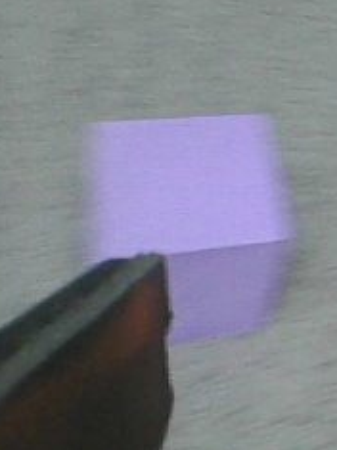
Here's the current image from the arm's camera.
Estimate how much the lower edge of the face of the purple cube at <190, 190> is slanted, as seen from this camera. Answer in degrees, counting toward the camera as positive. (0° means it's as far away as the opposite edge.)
40
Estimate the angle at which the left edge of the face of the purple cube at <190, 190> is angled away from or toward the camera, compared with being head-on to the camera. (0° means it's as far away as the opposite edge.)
2° toward the camera
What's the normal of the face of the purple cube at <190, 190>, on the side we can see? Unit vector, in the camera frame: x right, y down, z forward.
[0.01, -0.61, -0.79]
